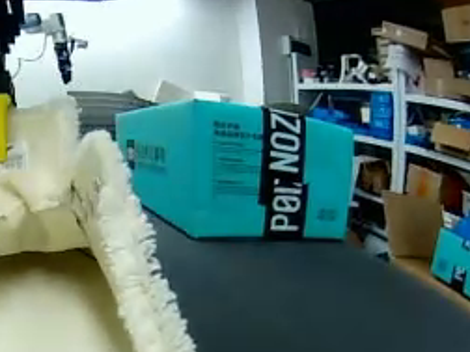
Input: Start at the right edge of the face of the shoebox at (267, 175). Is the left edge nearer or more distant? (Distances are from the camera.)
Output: nearer
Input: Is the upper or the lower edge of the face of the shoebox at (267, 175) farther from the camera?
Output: lower
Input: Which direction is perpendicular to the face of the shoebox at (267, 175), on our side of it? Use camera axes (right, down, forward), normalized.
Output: [0.48, 0.13, -0.87]
